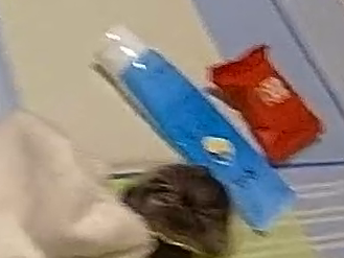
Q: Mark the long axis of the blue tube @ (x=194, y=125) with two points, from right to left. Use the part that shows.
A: (x=282, y=214) and (x=103, y=39)
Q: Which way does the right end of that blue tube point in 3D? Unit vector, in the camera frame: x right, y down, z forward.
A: (0.72, 0.69, 0.02)
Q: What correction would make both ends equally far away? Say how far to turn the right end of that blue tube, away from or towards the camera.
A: turn it towards the camera by 2°
